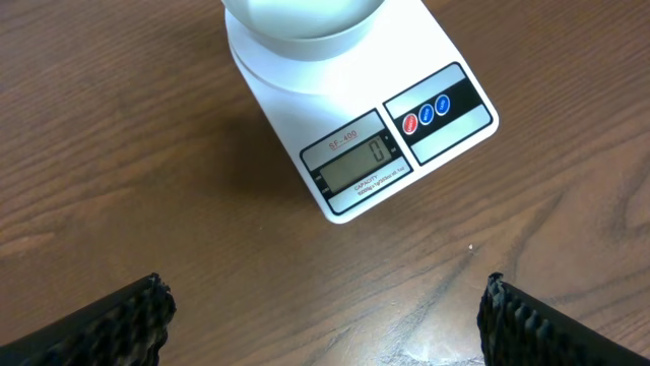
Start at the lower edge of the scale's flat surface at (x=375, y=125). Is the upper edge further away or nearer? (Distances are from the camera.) Further away.
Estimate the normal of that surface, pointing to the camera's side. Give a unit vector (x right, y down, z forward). x=0.00, y=-0.08, z=-1.00
